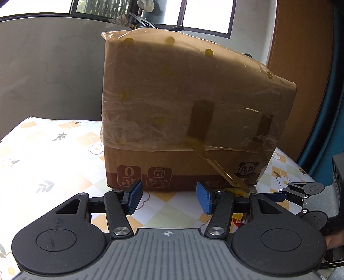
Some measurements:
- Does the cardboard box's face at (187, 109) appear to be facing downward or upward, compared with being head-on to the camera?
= down
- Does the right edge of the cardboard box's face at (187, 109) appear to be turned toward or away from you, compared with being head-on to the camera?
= away
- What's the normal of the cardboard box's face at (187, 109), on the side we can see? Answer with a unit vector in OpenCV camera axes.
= x=0.16, y=0.51, z=-0.85
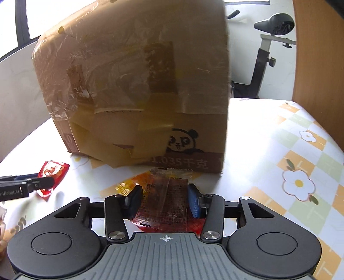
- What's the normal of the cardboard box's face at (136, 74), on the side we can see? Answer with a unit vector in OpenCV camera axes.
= x=-0.25, y=0.57, z=-0.78
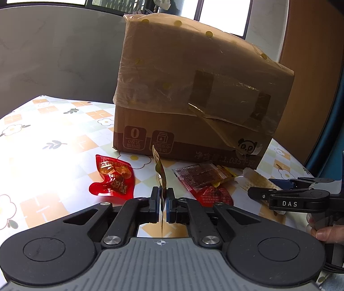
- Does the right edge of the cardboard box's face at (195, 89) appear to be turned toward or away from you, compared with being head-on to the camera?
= away
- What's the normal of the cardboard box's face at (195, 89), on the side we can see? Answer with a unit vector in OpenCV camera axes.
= x=0.07, y=0.52, z=-0.85
